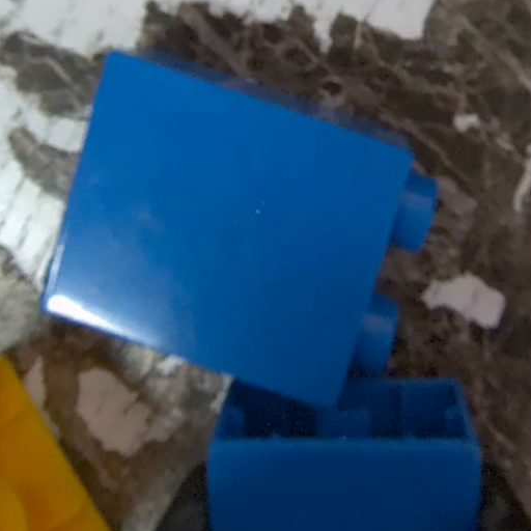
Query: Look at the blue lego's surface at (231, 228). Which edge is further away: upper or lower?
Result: the lower edge
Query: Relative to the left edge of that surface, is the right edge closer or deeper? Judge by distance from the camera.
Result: closer
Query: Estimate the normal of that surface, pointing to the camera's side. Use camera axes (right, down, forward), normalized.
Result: [-0.14, 0.30, -0.94]
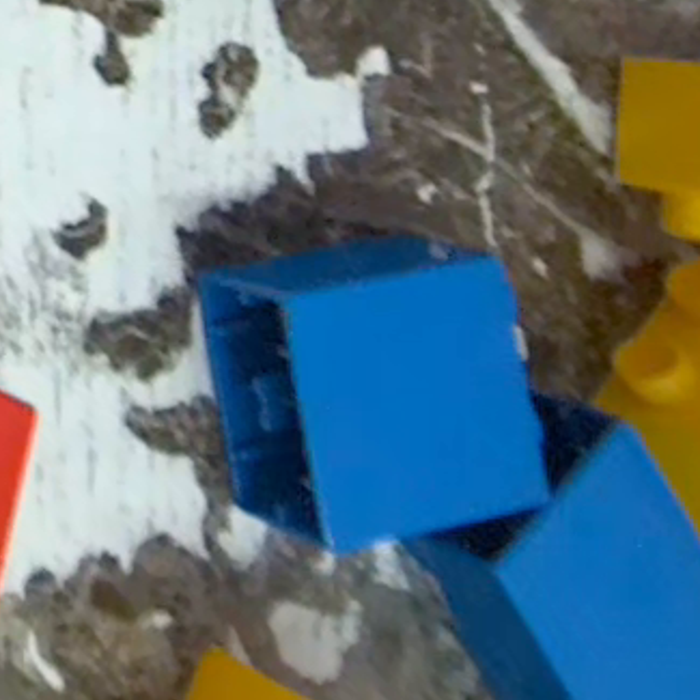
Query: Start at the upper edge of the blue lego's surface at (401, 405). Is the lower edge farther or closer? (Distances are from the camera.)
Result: farther
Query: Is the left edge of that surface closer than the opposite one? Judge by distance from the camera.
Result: yes
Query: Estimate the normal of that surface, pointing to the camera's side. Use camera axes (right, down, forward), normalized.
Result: [0.72, 0.16, -0.67]
